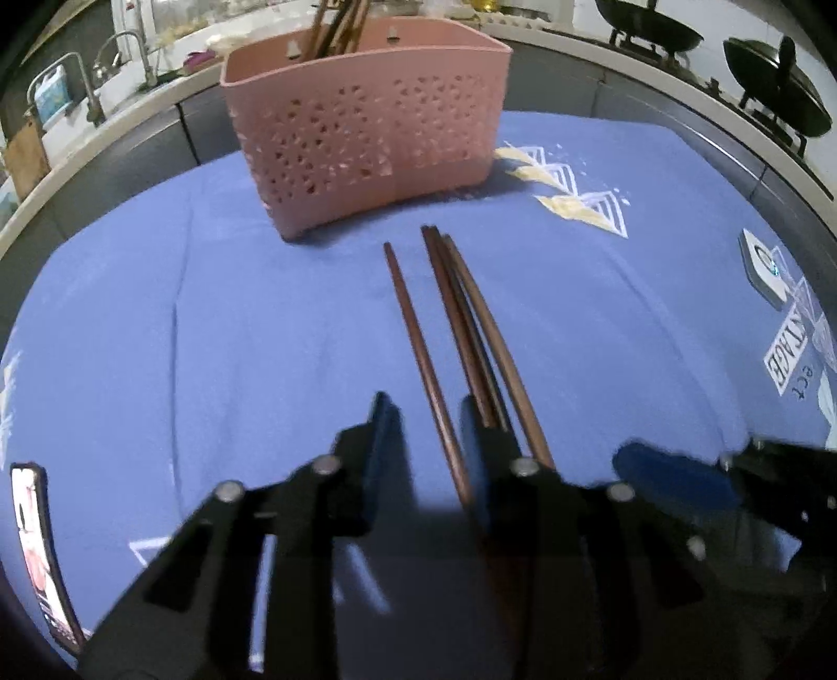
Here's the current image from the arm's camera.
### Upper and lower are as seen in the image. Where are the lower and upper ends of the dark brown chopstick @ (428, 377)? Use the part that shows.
(471, 509) and (386, 242)

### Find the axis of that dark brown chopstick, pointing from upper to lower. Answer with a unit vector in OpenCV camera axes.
x=0.27, y=0.83, z=-0.49

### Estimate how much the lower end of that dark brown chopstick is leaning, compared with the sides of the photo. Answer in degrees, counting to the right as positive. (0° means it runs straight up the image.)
18

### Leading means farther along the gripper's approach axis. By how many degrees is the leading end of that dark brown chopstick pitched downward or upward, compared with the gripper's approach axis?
Upward by 42 deg.

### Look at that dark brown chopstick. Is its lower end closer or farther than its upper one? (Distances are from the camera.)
Closer.

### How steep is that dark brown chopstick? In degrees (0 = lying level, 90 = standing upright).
1 deg.

